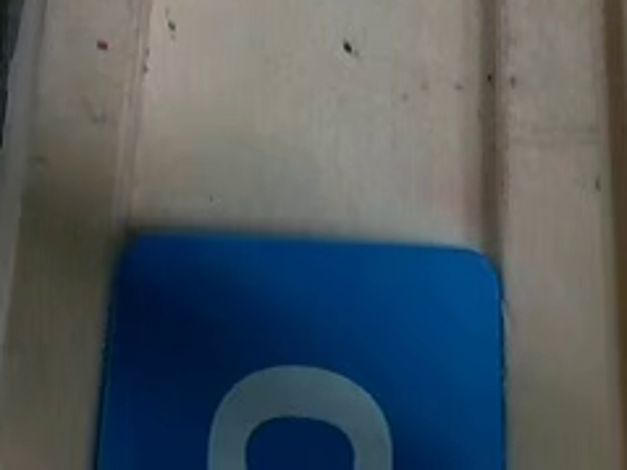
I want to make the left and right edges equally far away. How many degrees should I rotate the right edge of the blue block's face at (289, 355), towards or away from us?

Turn it away from us by 5 degrees.

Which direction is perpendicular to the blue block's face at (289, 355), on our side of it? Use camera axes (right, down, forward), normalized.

[-0.07, -0.04, -1.00]

